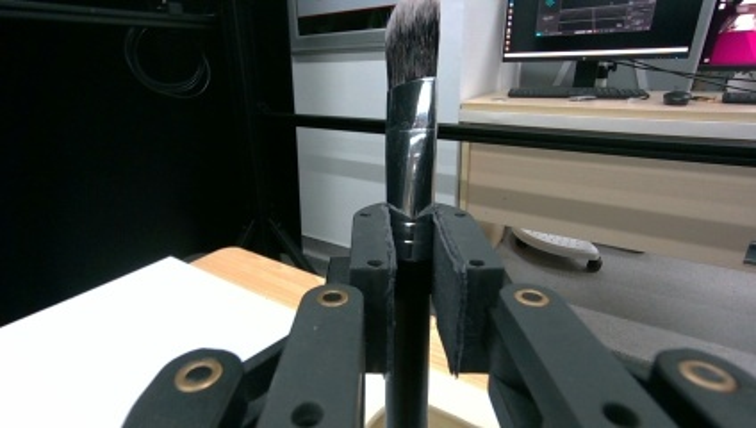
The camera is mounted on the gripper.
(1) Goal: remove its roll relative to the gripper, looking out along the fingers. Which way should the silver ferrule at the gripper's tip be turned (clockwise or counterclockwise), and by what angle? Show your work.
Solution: Ends: upper (413, 79); lower (409, 259)
Axis, lower to upper (right, down, forward): [0.01, -0.98, -0.17]
Fingers: [-0.01, -0.31, 0.95]
Result: 0°
